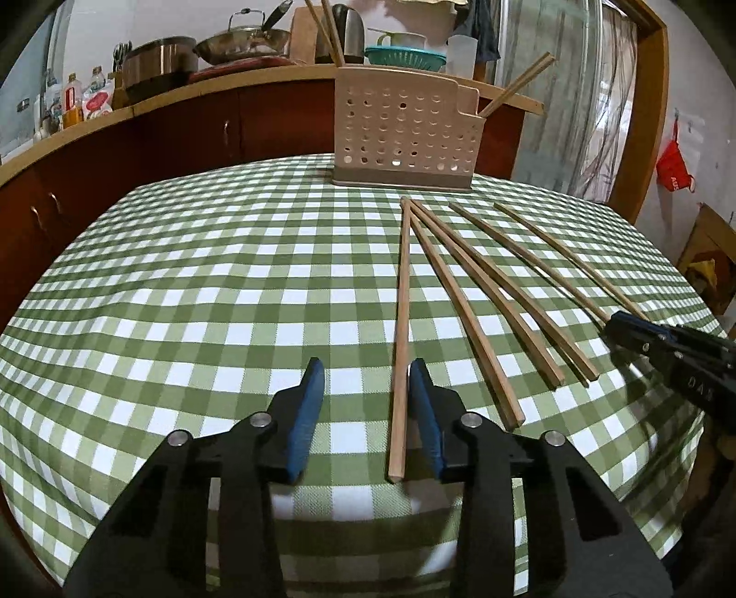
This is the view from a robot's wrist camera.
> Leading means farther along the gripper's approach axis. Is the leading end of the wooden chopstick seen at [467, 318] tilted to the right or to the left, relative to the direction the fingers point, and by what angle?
8 degrees left
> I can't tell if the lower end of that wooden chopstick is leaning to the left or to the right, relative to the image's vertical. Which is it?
right
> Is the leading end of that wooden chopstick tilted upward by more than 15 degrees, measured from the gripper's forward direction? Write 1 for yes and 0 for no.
1
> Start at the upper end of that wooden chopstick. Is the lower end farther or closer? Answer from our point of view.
closer
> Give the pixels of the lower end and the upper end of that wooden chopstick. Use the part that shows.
[518, 427] and [407, 212]
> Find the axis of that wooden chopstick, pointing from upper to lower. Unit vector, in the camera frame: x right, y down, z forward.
(0.13, 0.66, -0.74)
